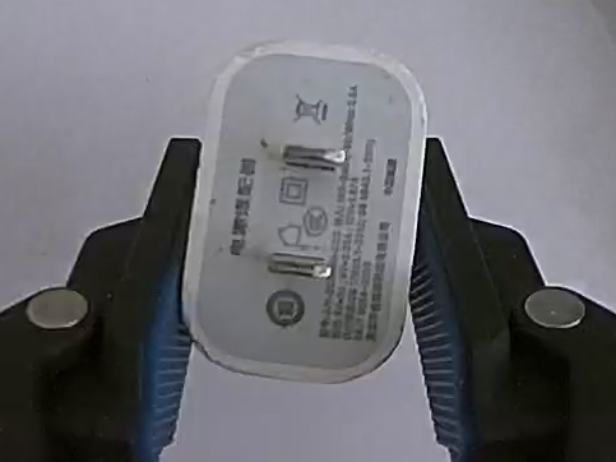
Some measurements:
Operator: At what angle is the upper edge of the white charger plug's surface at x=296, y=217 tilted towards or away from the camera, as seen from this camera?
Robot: 2° towards
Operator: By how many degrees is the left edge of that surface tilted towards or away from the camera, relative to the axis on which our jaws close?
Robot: 0°
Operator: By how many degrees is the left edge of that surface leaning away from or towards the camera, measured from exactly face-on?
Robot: 0°
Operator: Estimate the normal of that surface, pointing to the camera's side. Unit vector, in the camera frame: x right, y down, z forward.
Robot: [0.02, 0.06, -1.00]
